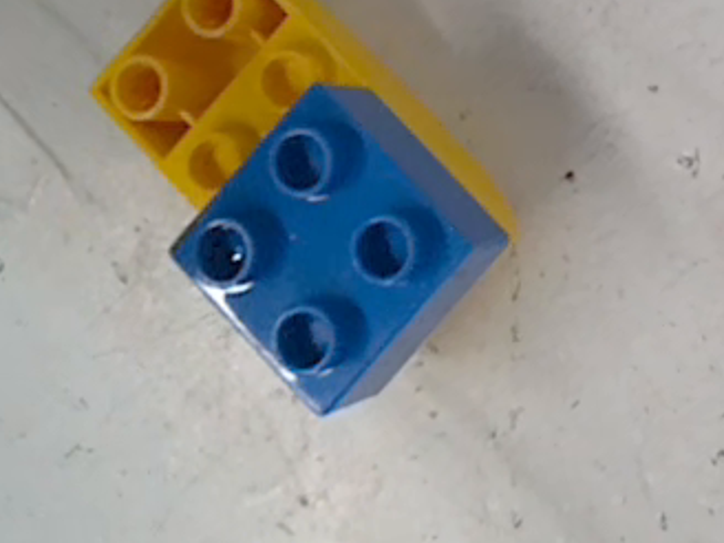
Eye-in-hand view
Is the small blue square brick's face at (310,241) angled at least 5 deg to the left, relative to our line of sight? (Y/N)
Y
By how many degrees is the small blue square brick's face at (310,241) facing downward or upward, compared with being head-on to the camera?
Downward by 2 deg
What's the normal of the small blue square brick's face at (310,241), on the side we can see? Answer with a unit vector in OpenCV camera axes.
(-0.33, 0.05, -0.94)
